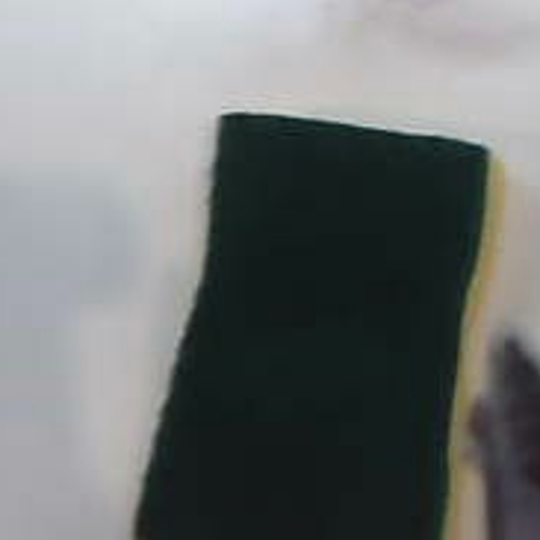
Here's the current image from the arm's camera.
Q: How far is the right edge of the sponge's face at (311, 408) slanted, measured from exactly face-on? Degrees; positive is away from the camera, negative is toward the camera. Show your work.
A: Normal (right, down, forward): x=-0.21, y=-0.18, z=-0.96
Result: -11
